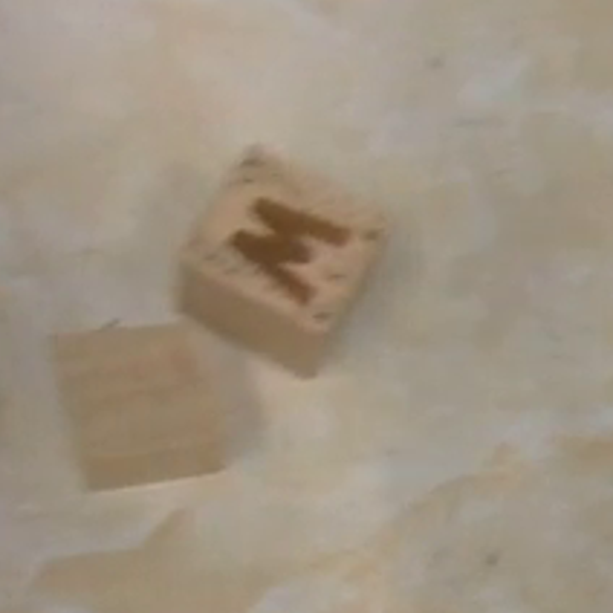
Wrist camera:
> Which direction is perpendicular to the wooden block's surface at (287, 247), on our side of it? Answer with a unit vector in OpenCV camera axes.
[0.09, -0.36, -0.93]
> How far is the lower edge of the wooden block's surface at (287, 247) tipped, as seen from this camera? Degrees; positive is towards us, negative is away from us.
24
